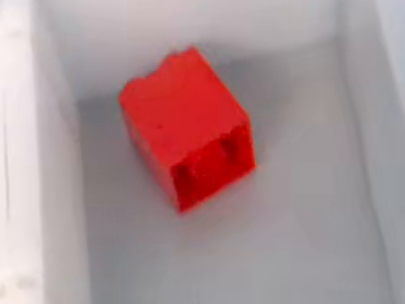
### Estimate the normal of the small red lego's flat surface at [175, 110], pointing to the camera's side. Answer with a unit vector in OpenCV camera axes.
(-0.18, -0.47, -0.87)

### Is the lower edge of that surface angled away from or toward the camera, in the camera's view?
toward

